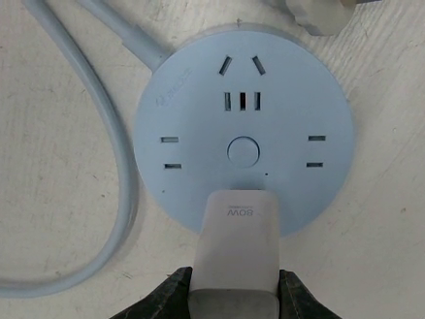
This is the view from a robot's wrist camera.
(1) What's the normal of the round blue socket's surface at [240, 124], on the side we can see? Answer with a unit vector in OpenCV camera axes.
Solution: (-0.09, 0.35, -0.93)
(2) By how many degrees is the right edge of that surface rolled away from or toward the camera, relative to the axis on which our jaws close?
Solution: 1° away
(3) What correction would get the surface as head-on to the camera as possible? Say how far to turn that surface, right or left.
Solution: turn it 1° right
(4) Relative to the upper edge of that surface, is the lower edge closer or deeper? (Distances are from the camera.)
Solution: deeper
